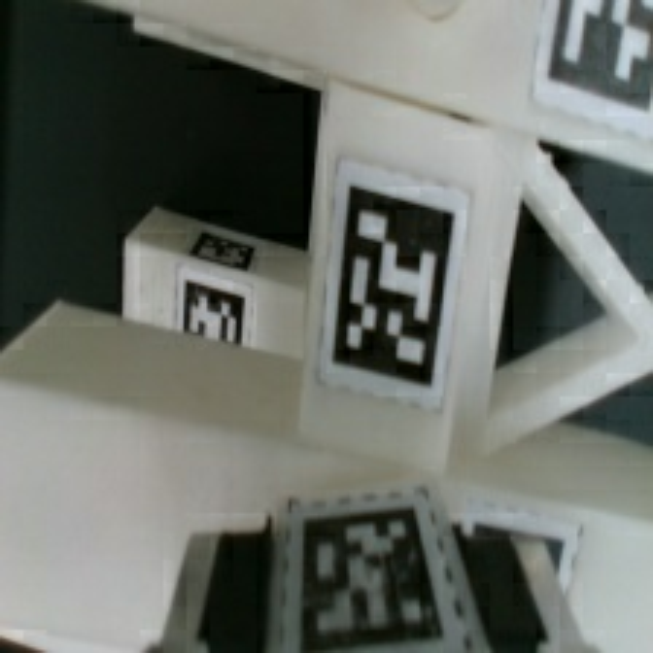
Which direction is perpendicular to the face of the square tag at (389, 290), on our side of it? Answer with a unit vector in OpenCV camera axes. (0.02, 0.28, -0.96)
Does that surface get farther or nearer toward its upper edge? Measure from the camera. nearer
